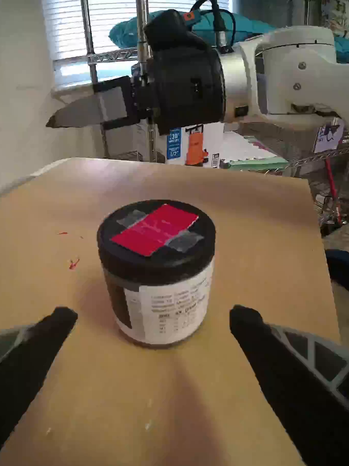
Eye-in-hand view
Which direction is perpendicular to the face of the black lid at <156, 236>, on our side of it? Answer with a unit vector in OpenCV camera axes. (0.03, -0.81, -0.59)
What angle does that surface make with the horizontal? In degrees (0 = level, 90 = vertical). 2°.
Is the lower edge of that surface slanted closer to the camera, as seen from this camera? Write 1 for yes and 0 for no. 1
